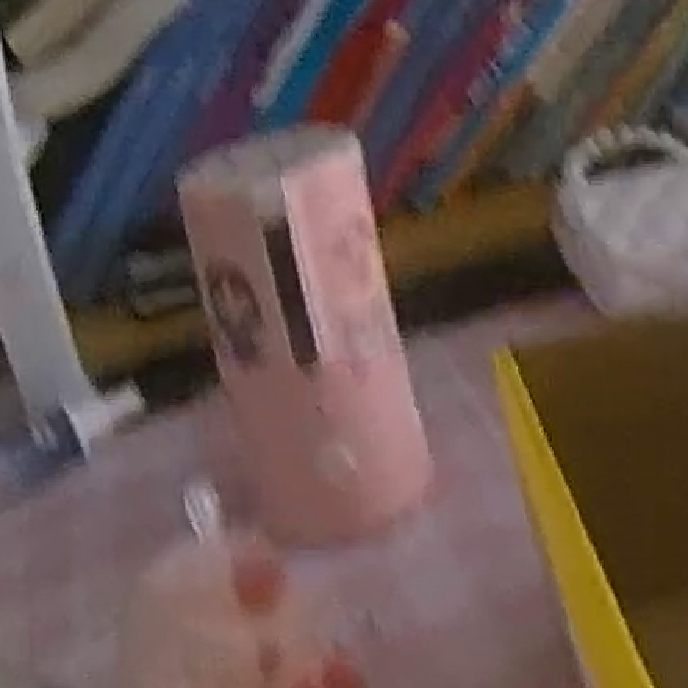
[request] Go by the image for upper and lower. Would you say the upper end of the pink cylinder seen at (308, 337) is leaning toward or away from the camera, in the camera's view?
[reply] toward
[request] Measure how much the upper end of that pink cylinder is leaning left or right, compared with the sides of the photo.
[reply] 14 deg left
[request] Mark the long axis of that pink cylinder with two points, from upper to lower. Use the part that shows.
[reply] (266, 134) and (364, 537)
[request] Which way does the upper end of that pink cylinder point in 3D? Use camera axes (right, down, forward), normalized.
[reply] [-0.23, -0.90, -0.38]
